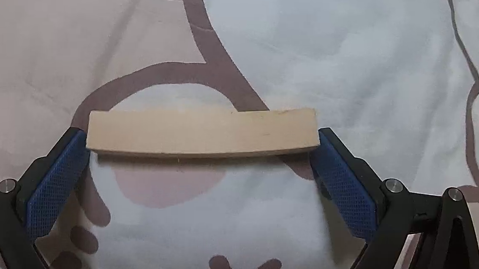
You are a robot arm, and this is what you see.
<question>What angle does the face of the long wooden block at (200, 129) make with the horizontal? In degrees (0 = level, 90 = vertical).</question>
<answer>1 deg</answer>
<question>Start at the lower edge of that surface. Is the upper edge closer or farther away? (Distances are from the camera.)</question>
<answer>Farther away</answer>
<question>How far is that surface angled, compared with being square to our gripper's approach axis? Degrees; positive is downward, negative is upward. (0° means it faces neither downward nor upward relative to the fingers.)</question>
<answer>-44</answer>
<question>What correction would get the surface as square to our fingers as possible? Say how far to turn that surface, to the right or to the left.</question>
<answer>Turn it to the right by 2 deg</answer>
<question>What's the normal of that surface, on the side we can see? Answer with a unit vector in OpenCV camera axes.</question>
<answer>[0.12, -0.21, -0.97]</answer>
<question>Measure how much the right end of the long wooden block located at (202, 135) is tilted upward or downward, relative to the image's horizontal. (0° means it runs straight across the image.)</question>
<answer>Downward by 1 deg</answer>
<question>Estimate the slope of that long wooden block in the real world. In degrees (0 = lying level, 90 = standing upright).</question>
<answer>1 deg</answer>
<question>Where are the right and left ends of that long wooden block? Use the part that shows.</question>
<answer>(318, 131) and (87, 128)</answer>
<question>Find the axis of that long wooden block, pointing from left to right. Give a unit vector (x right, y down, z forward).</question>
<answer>[0.99, -0.01, 0.13]</answer>
